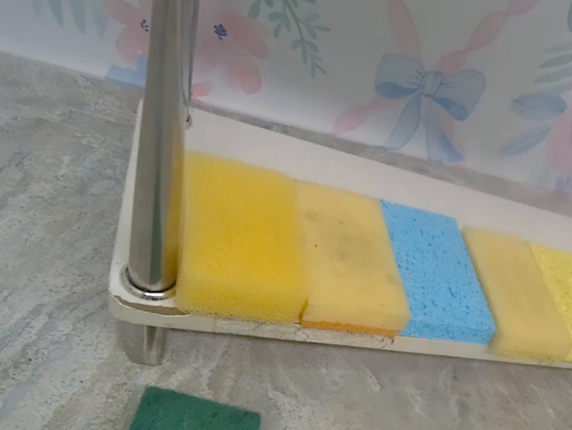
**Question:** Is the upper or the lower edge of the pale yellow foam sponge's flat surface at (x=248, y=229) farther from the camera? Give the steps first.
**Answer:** Normal (right, down, forward): x=0.29, y=-0.74, z=-0.61
Result: the upper edge

